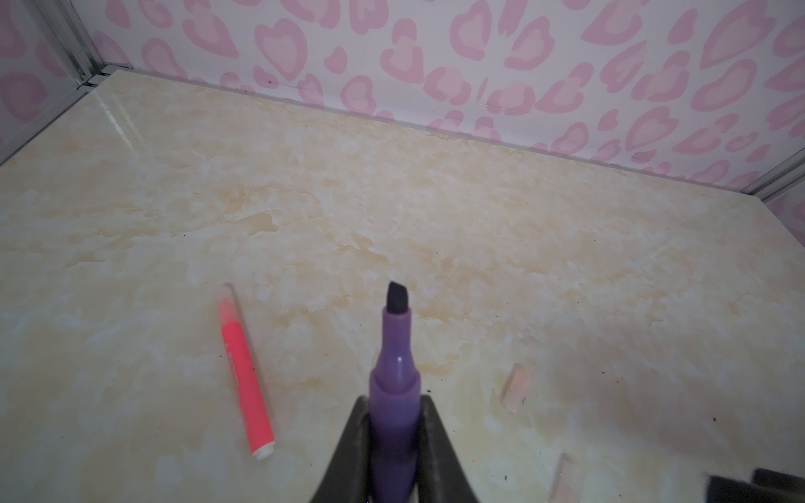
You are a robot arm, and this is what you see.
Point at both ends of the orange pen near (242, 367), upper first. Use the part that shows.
(220, 286) and (266, 457)
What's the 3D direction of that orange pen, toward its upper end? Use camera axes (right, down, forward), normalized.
x=-0.51, y=-0.74, z=0.43
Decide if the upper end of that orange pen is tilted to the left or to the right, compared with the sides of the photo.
Left.
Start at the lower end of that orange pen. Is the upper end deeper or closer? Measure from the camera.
Deeper.
